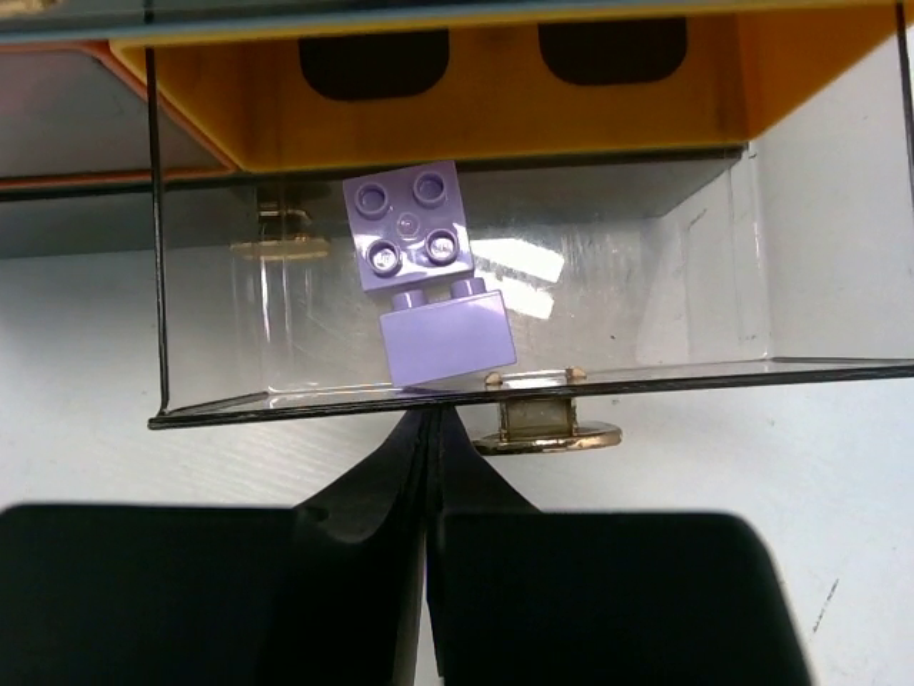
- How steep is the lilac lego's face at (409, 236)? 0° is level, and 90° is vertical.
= 1°.
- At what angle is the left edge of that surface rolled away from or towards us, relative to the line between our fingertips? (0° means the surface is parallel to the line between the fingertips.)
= Towards by 1°.
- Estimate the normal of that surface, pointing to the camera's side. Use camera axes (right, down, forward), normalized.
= (0.02, -0.06, -1.00)
